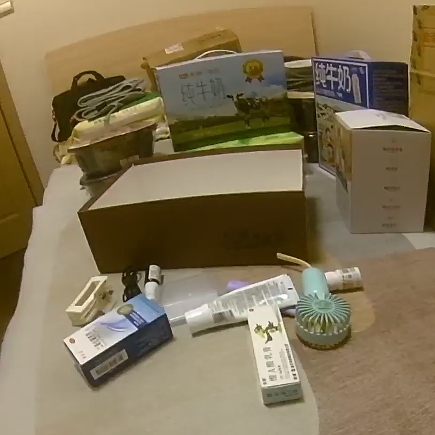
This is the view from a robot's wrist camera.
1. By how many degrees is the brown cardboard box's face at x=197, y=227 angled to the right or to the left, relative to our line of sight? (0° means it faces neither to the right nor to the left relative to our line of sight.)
14° left
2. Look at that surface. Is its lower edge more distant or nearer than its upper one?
more distant
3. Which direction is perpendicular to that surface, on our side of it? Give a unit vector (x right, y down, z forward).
[-0.17, 0.44, -0.88]
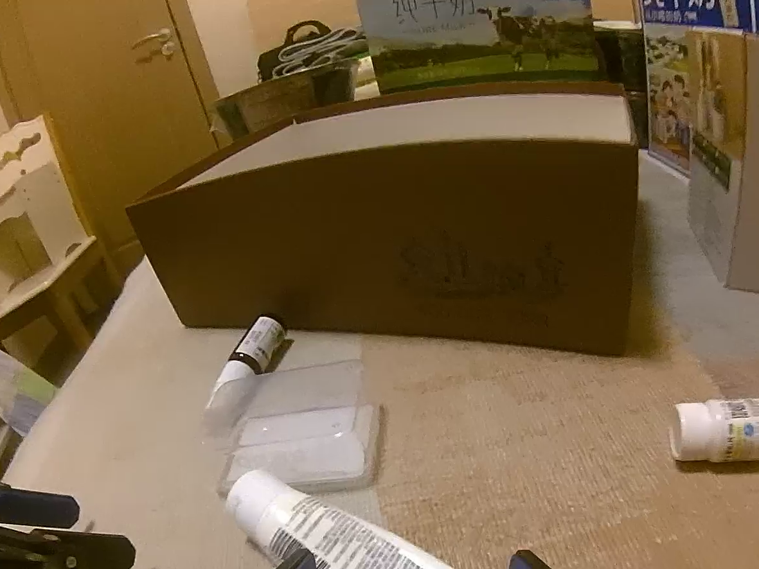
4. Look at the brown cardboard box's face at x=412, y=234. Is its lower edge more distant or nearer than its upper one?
more distant
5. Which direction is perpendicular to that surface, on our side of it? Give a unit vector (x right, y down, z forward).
[-0.39, 0.52, -0.76]
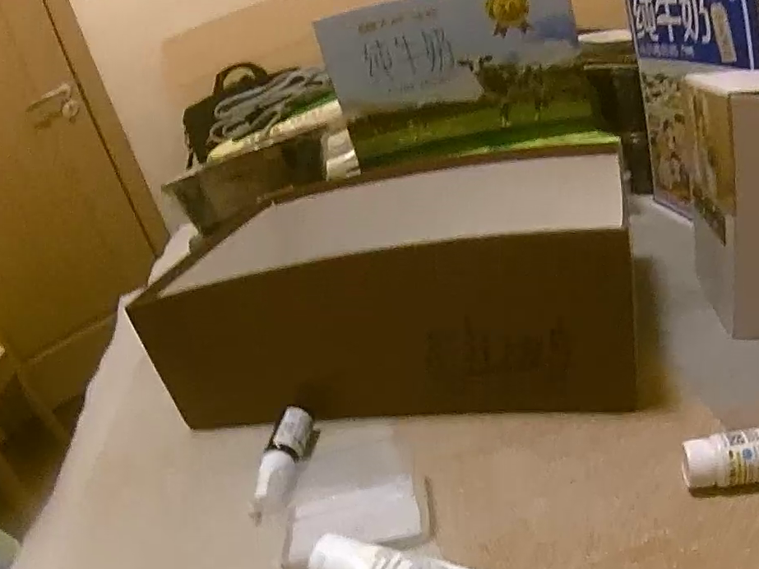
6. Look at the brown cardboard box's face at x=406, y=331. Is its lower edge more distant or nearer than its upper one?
more distant
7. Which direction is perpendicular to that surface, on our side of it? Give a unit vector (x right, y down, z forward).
[-0.30, 0.43, -0.85]
